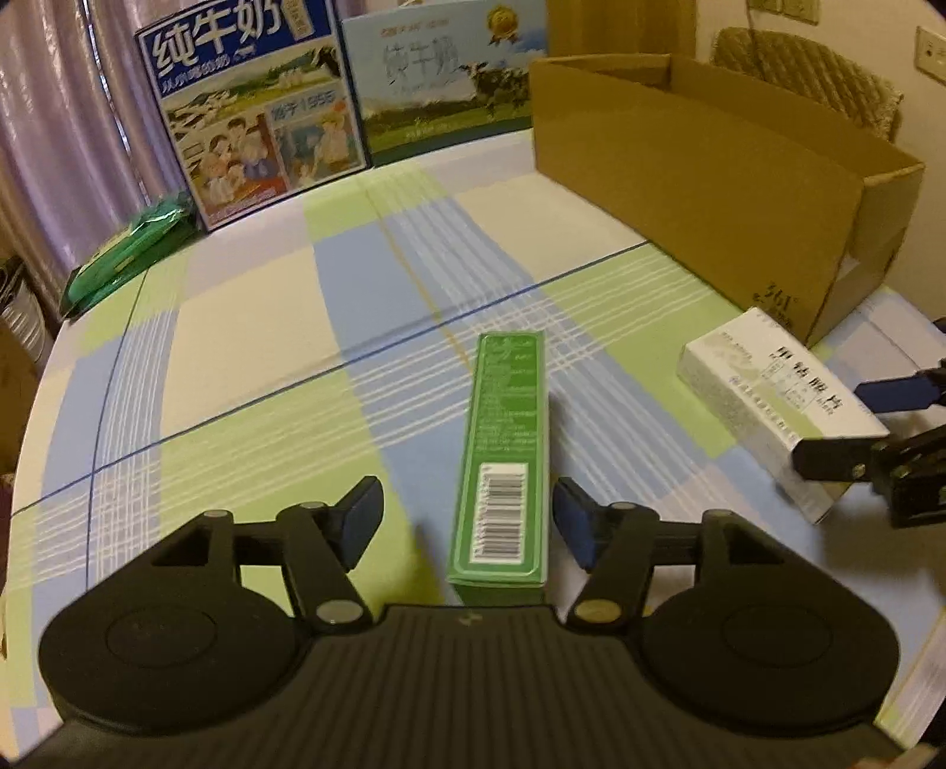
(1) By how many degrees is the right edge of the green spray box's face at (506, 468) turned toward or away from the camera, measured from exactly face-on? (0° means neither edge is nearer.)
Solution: 4° toward.
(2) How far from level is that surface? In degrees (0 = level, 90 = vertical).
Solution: 2°.
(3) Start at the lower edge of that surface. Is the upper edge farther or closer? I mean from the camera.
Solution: Farther.
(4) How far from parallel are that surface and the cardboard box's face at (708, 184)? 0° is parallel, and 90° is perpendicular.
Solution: 87°.
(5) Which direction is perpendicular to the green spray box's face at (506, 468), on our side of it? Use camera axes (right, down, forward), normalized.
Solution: x=-0.11, y=-0.66, z=-0.74
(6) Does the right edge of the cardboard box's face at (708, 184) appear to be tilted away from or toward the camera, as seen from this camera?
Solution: Toward.
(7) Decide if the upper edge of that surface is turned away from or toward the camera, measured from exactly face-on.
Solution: Toward.
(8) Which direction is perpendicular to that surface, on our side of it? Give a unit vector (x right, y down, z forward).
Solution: x=-0.89, y=0.42, z=-0.18
